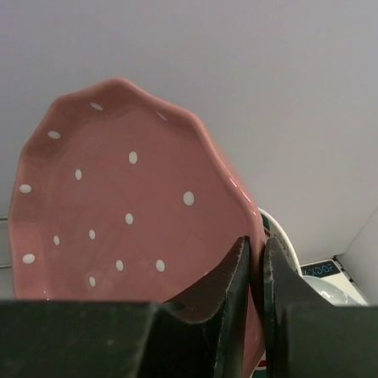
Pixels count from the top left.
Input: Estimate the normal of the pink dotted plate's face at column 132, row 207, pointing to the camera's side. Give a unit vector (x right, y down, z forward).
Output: x=-0.64, y=0.05, z=-0.77
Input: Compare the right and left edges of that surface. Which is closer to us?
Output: Right.
